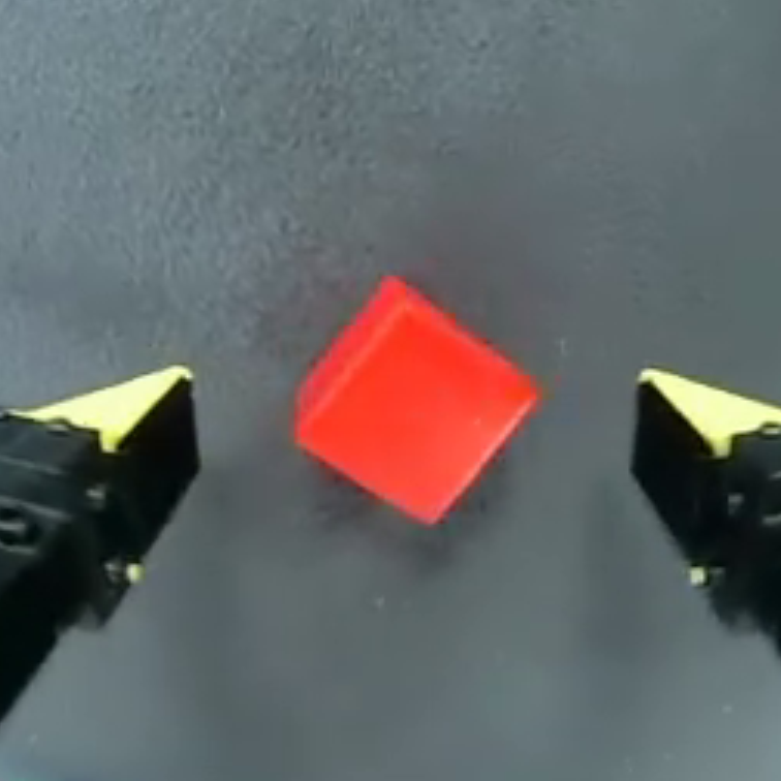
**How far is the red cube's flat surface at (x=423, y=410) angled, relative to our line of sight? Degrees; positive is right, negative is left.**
7

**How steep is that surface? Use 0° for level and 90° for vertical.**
1 degree

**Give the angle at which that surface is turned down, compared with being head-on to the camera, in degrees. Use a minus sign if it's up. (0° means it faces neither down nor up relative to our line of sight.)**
17

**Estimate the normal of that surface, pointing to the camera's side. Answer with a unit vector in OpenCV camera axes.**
x=0.08, y=0.27, z=-0.96

